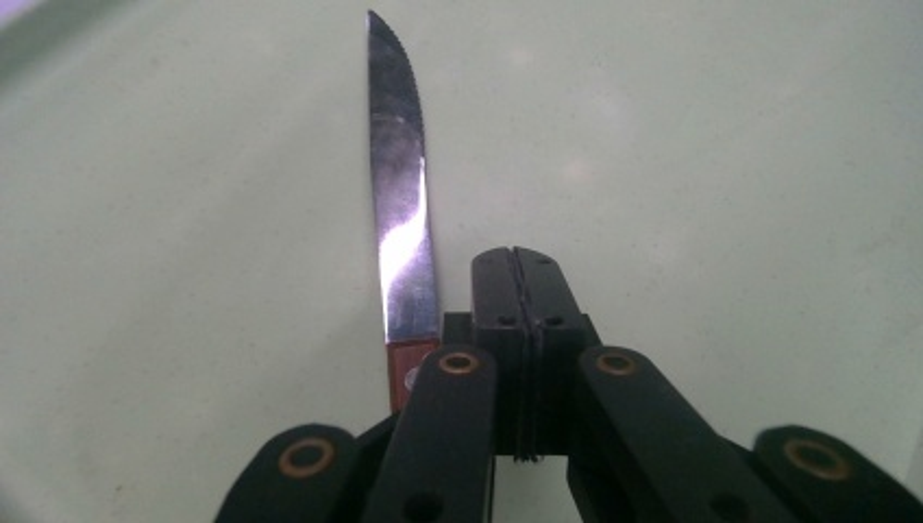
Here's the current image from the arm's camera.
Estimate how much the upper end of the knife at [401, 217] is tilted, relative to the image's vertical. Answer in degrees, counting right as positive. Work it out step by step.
Ends: upper [388, 11]; lower [415, 407]
Result: -4
